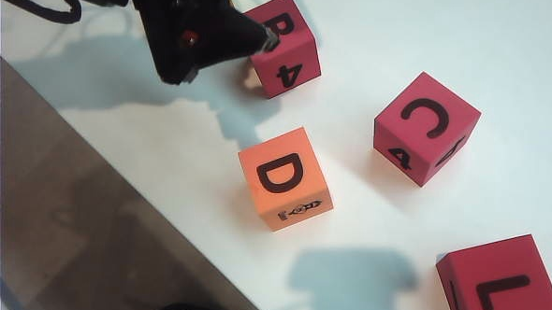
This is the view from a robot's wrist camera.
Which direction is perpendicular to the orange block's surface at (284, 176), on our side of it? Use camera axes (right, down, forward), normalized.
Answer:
[-0.20, -0.39, -0.90]
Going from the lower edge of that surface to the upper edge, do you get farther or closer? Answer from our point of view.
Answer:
farther
